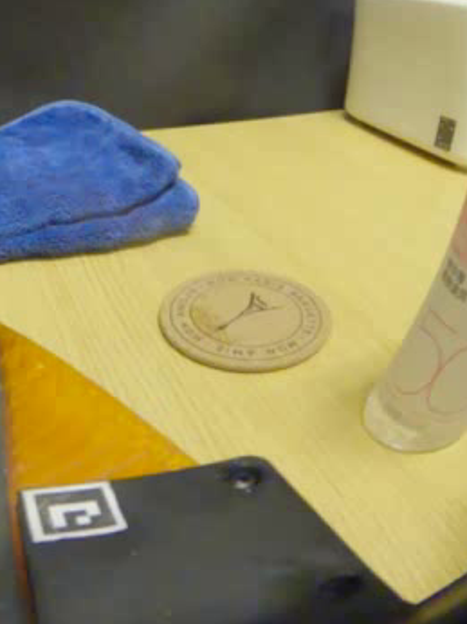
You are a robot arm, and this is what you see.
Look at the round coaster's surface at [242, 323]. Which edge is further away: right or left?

Right

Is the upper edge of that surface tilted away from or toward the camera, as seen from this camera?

Away

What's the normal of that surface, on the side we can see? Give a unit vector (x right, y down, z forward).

(0.16, -0.76, -0.63)

